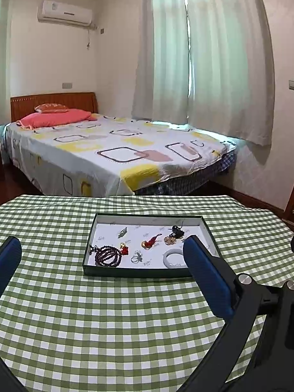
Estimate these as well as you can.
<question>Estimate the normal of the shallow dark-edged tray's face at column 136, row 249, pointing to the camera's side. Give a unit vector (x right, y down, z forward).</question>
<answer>x=0.09, y=-0.88, z=-0.47</answer>
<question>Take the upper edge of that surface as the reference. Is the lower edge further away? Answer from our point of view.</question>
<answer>no</answer>
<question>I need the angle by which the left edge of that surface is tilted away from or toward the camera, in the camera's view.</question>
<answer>toward the camera by 7 degrees</answer>
